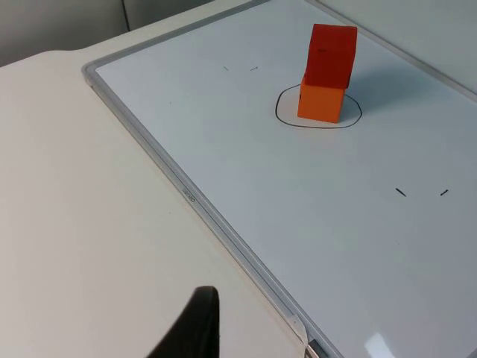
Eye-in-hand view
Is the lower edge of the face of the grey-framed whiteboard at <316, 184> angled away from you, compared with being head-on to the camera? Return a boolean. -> False
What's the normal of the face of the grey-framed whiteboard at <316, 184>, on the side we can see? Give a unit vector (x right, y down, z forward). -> x=-0.03, y=-0.66, z=-0.75
